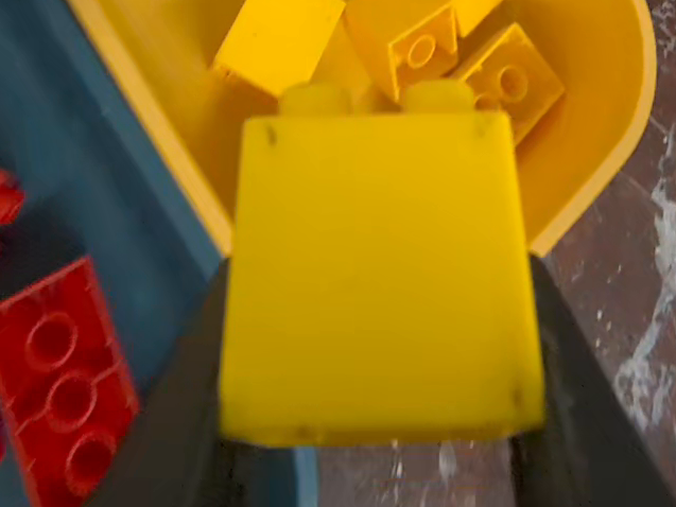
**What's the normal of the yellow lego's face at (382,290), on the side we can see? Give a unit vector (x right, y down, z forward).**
x=-0.03, y=-0.17, z=-0.98

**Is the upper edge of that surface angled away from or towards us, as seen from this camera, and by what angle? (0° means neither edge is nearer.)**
away by 8°

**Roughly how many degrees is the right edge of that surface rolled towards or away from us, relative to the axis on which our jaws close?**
away by 1°

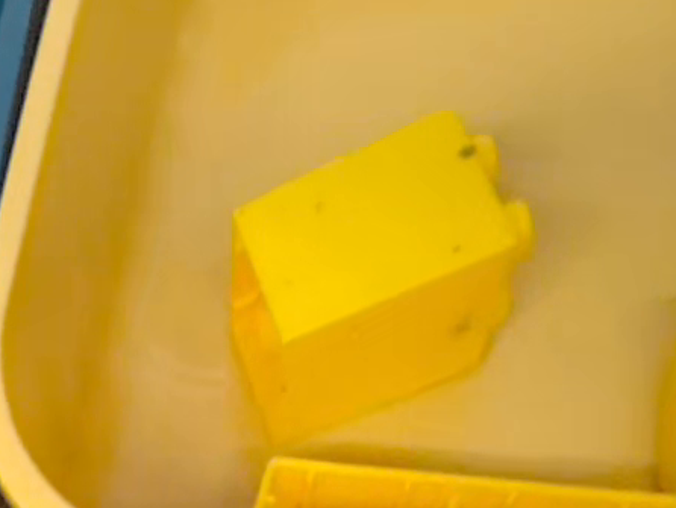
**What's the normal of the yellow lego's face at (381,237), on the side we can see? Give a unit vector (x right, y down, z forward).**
x=0.04, y=-0.63, z=-0.77

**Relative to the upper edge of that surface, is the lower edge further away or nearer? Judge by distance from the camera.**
nearer

